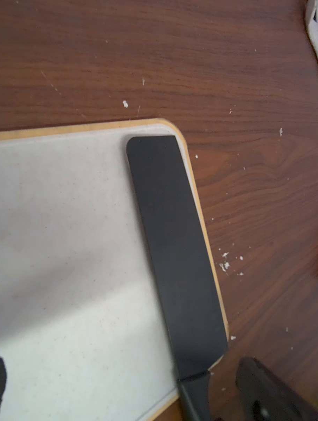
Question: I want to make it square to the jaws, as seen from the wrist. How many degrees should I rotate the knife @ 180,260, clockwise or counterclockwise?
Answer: Turn it 15° CW

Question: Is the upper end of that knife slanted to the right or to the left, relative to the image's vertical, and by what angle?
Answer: 13° left

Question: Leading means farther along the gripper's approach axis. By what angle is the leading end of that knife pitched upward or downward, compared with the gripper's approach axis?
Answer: 67° up

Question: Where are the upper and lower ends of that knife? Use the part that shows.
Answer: 151,131 and 216,420

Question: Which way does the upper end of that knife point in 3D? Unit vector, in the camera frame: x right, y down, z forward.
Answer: x=-0.24, y=-0.97, z=-0.06

